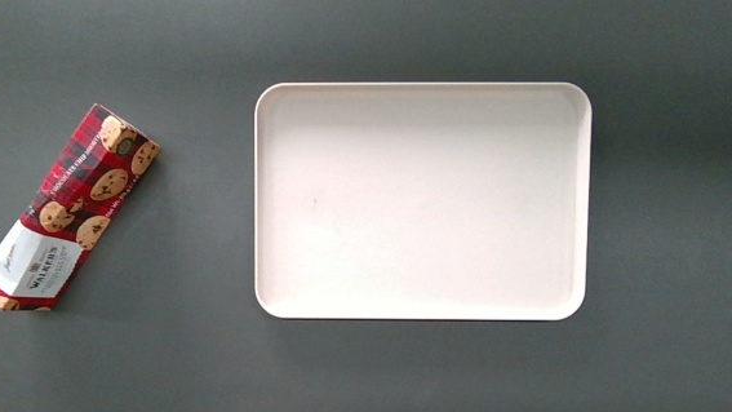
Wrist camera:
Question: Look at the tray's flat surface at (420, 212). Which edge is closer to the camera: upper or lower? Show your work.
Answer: Normal (right, down, forward): x=0.04, y=-0.18, z=-0.98
Result: lower

